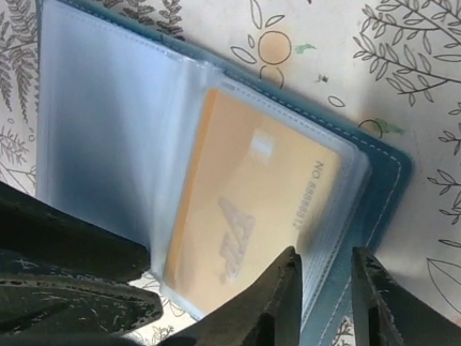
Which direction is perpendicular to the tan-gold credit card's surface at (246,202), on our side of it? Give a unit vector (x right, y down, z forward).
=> [-0.63, 0.18, -0.76]
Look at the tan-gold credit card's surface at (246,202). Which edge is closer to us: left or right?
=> the right edge
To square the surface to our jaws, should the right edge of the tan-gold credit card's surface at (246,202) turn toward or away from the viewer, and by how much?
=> turn it 27° away from the viewer
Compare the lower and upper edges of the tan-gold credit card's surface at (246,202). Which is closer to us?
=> the upper edge
